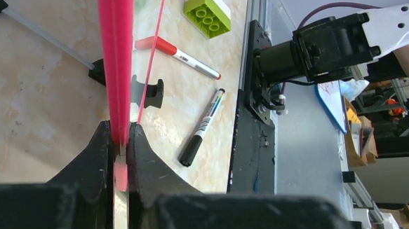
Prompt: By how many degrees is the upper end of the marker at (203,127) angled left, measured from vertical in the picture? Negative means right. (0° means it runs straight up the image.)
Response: -28

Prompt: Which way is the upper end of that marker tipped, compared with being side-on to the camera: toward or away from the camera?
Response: Away

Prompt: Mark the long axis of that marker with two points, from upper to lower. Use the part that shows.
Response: (223,89) and (183,165)

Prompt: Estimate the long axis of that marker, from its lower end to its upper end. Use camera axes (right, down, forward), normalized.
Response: [0.31, -0.58, 0.75]

